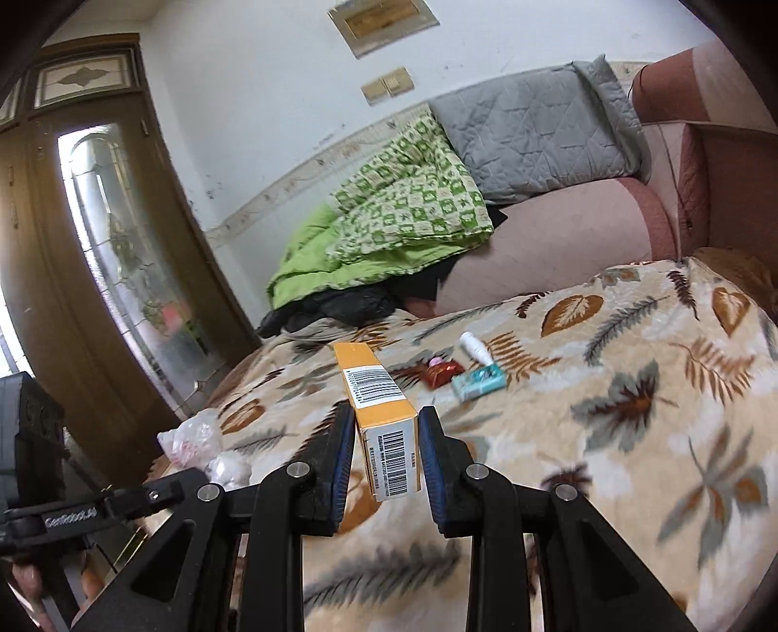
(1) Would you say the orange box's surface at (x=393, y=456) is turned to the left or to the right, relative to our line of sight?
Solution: right
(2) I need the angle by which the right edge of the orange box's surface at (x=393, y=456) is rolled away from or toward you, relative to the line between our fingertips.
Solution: 12° away
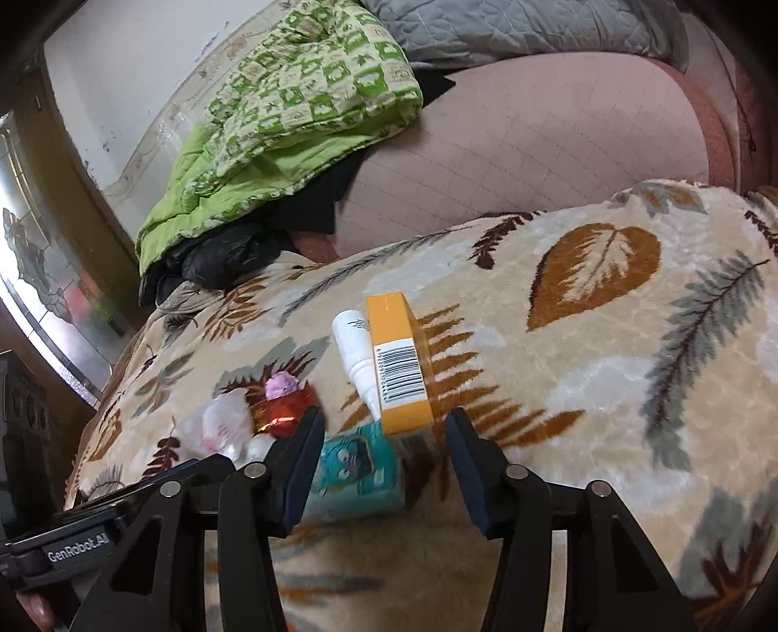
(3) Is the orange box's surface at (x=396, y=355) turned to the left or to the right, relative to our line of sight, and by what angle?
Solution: 15° left
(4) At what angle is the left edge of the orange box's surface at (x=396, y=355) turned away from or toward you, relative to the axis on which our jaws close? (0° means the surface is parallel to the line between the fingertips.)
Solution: 13° away
